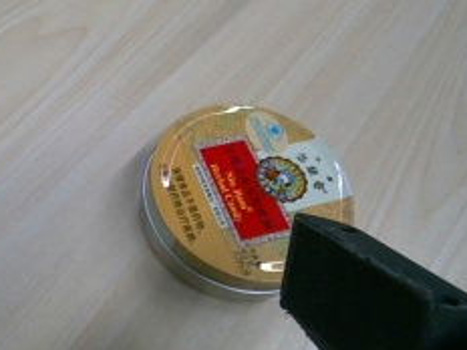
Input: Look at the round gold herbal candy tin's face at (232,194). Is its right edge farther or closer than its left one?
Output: Farther
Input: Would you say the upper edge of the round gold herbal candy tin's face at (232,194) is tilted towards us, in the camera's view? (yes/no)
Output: No
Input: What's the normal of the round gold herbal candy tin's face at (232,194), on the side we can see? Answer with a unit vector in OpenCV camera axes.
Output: [0.33, -0.51, -0.80]
